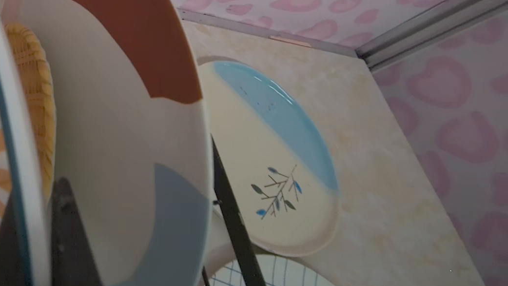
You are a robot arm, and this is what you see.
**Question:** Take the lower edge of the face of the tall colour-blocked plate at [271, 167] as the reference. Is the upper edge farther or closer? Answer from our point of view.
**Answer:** Farther.

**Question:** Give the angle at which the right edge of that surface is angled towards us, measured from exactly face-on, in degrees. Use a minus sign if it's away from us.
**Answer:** -44

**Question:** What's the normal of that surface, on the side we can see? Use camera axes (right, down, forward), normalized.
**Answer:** [0.64, -0.31, -0.70]

